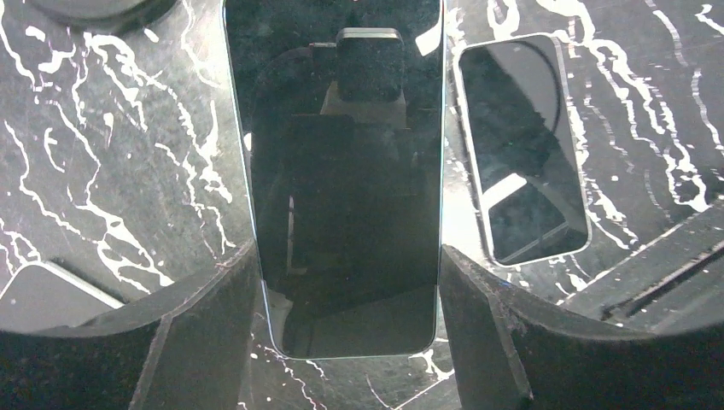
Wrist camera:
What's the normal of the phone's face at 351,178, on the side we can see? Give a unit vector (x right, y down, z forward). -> [-0.02, 0.32, -0.95]
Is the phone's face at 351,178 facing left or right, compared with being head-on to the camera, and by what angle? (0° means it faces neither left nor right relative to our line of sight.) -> Left by 3°
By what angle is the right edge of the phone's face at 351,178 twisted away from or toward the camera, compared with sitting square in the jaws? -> Toward the camera by 2°
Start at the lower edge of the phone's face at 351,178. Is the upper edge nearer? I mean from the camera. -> Yes
